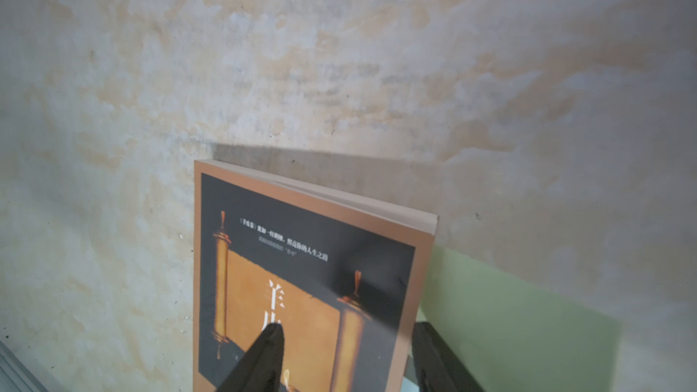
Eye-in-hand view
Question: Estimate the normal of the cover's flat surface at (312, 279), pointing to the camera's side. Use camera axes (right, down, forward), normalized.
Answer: x=-0.43, y=0.19, z=-0.88

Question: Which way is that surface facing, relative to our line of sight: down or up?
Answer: Down.

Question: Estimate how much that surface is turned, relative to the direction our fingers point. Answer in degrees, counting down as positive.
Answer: -17

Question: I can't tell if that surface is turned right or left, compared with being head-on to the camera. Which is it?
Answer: Left.

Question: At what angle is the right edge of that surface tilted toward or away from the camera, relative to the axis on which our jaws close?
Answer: Toward the camera by 26 degrees.

